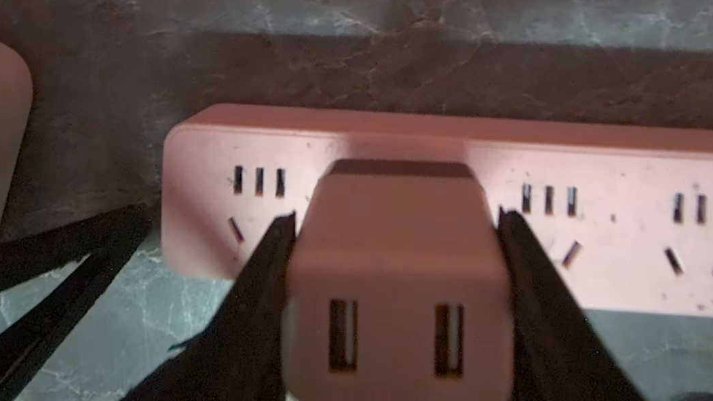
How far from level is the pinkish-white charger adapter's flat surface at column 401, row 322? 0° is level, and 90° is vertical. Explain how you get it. Normal (right, down, forward): x=-0.15, y=0.32, z=-0.94
Up: x=-0.10, y=0.42, z=-0.90
Result: 7 degrees
